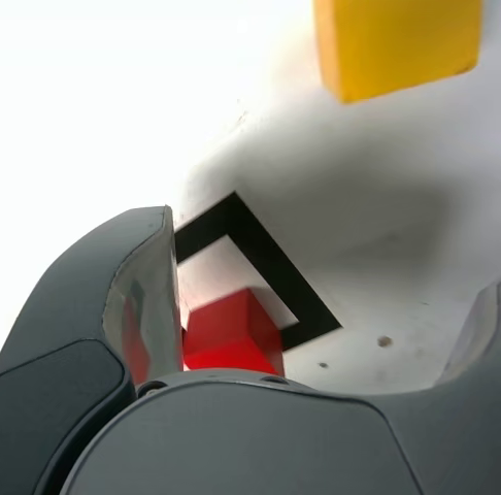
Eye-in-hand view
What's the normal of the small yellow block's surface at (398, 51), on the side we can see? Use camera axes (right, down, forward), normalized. (0.00, 0.50, -0.87)
